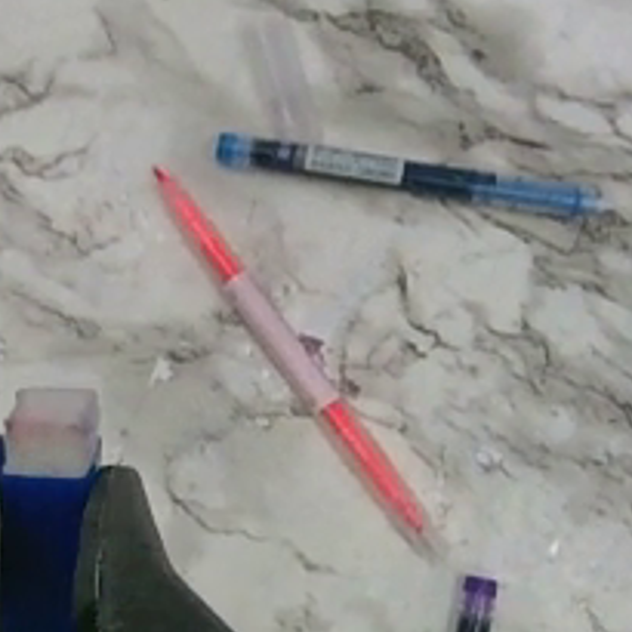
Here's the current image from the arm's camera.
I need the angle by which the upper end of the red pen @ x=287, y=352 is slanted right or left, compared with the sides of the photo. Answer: Left by 36 degrees
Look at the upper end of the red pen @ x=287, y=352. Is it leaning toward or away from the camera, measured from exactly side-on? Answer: Away
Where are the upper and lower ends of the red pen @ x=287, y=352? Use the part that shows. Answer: x=154, y=171 and x=424, y=540
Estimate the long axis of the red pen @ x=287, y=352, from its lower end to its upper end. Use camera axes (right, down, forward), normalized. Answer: (-0.58, -0.79, 0.18)
